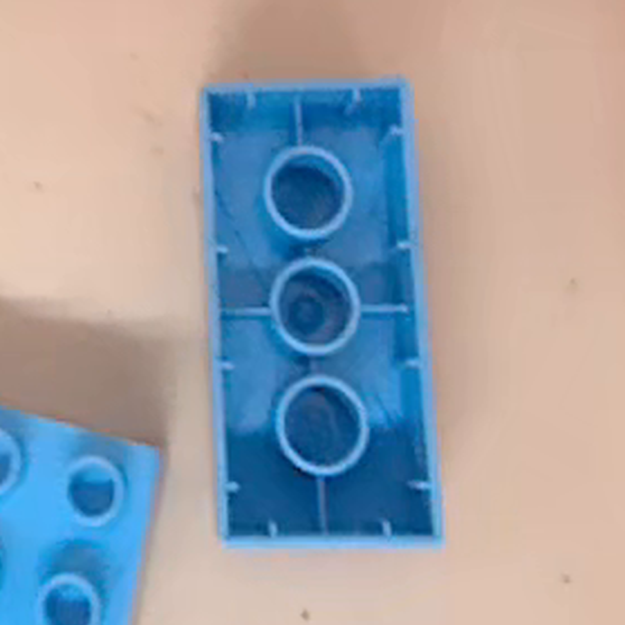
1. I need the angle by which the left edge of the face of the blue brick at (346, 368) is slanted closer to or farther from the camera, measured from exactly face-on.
6 degrees closer.
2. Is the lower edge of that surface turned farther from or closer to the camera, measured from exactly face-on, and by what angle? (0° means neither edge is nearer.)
5 degrees closer.
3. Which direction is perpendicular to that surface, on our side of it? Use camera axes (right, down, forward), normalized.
x=0.08, y=-0.12, z=-0.99
